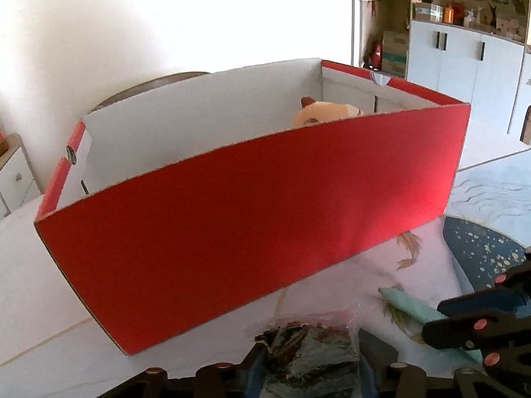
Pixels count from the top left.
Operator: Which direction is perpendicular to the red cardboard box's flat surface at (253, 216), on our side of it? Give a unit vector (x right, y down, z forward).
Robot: x=0.42, y=0.48, z=-0.77
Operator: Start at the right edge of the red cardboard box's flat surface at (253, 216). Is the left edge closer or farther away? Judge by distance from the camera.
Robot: Closer.
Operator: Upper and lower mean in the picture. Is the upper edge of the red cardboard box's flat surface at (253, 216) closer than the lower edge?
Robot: Yes.
